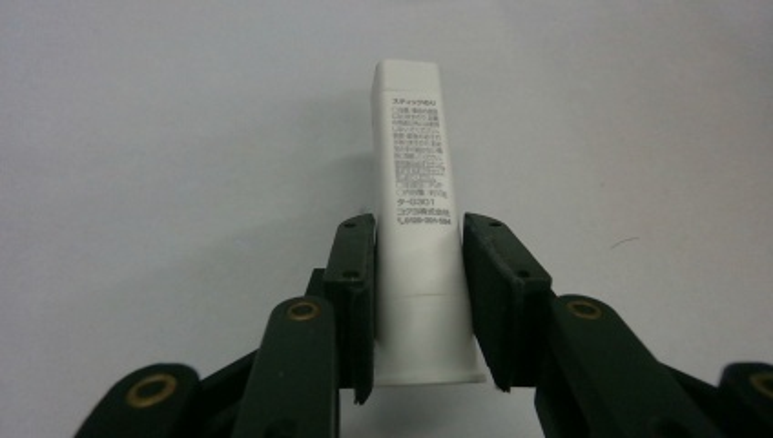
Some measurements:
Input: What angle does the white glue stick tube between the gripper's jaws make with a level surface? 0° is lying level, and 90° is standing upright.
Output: 3 deg.
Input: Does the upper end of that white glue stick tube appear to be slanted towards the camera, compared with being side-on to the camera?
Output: No.
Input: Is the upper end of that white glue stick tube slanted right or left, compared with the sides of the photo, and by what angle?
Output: Left by 5 deg.
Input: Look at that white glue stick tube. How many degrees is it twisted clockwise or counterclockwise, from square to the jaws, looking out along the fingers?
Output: Counterclockwise by 5 deg.
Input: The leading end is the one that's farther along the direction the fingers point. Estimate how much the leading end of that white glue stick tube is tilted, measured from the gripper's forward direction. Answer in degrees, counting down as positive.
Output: -51
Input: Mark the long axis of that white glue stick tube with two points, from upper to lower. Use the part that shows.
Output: (402, 58) and (431, 383)
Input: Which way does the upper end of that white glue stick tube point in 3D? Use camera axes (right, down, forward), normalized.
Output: (-0.06, -0.94, 0.34)
